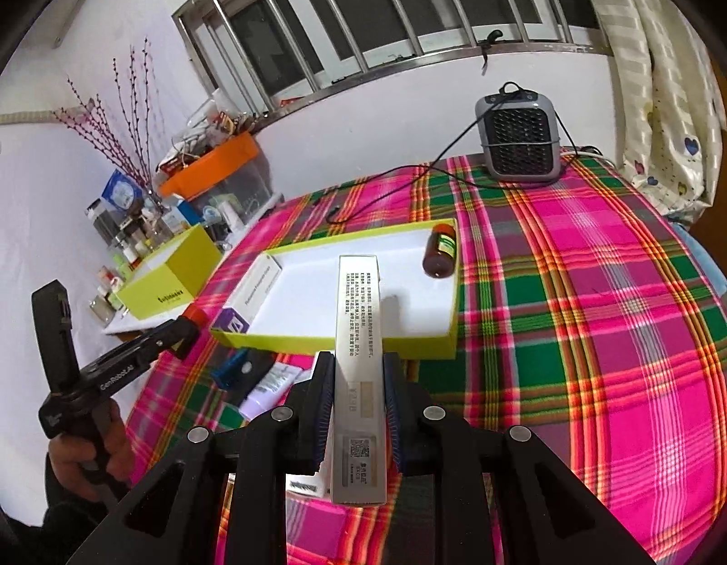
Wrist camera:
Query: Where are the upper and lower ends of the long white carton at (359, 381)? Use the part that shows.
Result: (359, 255) and (360, 505)
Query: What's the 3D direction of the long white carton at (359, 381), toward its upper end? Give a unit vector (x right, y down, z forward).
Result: [-0.01, -0.78, 0.62]
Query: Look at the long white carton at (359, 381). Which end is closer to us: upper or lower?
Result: the lower end
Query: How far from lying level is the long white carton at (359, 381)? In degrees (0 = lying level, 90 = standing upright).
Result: 10 degrees
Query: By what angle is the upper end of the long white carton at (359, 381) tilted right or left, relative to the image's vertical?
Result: 0 degrees
